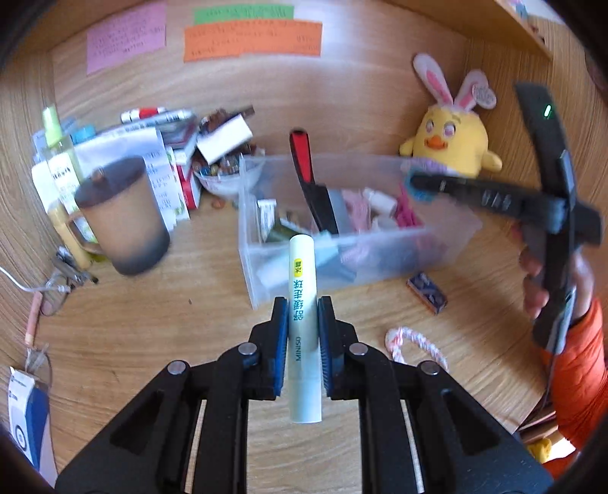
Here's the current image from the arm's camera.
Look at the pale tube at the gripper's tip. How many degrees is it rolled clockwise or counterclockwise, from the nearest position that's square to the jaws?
3° counterclockwise
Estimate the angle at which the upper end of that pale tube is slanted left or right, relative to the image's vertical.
2° left
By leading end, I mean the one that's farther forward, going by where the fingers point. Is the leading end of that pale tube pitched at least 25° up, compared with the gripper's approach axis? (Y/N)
Y
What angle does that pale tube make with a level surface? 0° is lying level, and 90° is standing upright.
19°
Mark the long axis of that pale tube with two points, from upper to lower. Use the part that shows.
300,234 and 307,423
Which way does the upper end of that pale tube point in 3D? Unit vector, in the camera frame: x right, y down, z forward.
[-0.04, -0.90, 0.44]
